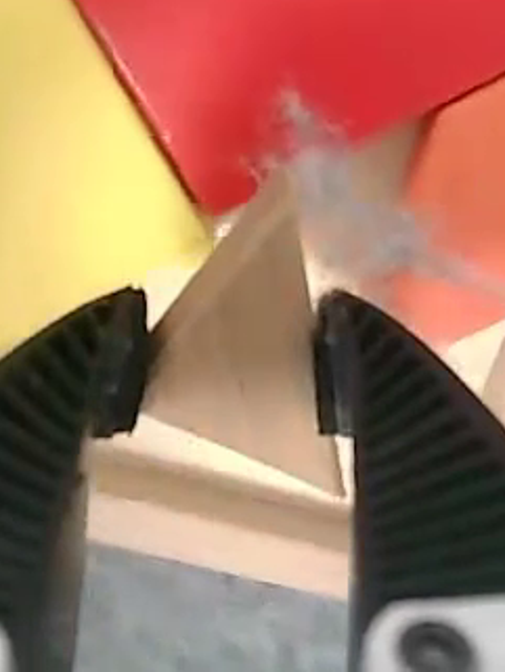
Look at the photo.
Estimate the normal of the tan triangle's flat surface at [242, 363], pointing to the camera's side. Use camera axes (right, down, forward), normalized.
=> x=-0.01, y=0.42, z=-0.91
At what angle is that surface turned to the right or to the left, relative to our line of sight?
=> left by 1°
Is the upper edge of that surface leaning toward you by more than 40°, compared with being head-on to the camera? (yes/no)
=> no
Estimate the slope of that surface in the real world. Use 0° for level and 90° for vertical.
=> 6°
